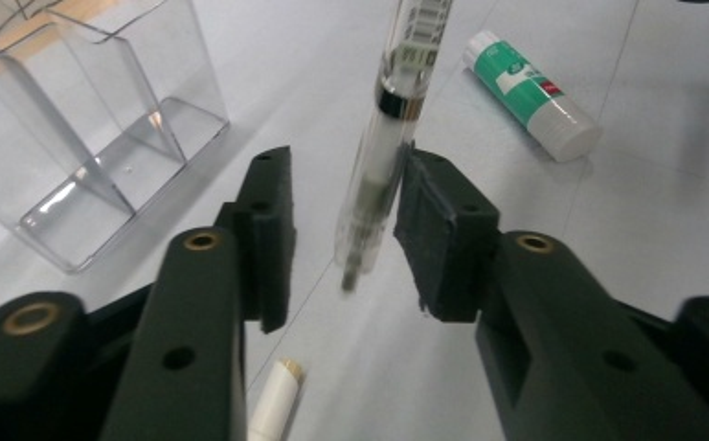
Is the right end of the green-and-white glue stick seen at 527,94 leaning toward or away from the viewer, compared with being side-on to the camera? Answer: Toward
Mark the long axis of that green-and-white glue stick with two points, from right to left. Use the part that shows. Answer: 586,153 and 471,39
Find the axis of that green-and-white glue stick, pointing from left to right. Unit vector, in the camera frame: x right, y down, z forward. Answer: [0.37, 0.77, -0.52]
